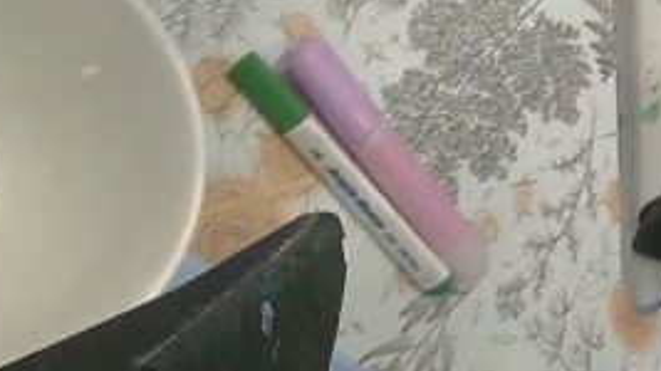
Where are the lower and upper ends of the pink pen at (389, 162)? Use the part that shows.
(483, 278) and (294, 44)

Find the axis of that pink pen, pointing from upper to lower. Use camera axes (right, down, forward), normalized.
[0.61, 0.73, 0.32]

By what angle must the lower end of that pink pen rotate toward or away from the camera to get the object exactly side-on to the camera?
turn it toward the camera by 20 deg

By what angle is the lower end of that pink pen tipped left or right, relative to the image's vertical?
right by 39 deg

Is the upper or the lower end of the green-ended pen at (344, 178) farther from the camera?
lower

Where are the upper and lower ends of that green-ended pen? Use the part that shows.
(240, 59) and (445, 294)

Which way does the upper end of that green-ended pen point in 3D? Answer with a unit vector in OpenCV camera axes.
[-0.63, -0.73, -0.28]

